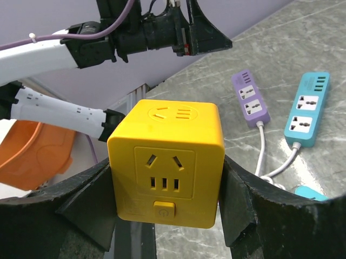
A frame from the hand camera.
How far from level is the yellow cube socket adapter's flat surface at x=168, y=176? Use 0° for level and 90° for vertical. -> 62°
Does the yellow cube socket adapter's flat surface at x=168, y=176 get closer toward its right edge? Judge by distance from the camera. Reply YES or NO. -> YES
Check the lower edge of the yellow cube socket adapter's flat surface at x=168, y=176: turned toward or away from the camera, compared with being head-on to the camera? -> Away
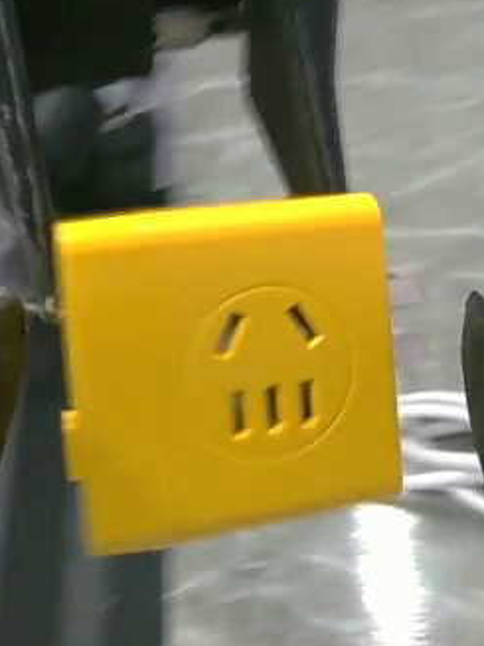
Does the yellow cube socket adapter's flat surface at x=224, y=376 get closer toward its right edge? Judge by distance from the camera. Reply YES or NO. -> NO
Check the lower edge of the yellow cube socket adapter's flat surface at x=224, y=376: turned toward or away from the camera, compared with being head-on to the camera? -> Away
